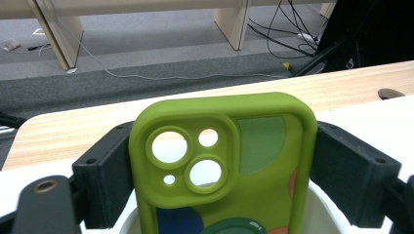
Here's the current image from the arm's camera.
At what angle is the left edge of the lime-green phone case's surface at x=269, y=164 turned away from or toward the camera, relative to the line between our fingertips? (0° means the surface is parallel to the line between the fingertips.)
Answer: toward the camera by 7°
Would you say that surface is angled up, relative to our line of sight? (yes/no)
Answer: no
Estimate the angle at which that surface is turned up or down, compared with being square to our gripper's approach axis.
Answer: down by 3°
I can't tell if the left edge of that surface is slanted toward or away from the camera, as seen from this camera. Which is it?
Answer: toward the camera
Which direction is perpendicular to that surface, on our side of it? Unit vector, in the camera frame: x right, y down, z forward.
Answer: x=0.13, y=0.35, z=-0.93
